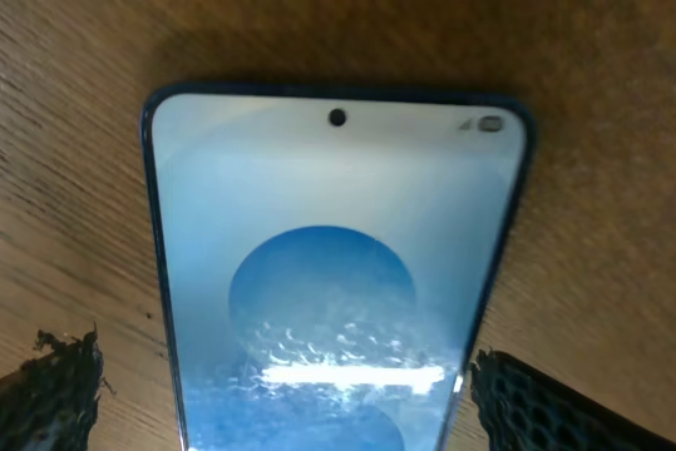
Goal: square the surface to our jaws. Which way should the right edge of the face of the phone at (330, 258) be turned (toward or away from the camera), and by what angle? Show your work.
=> Normal (right, down, forward): x=0.10, y=0.41, z=-0.91
Line between the fingertips: x=0.99, y=0.01, z=0.10
Result: 0°.
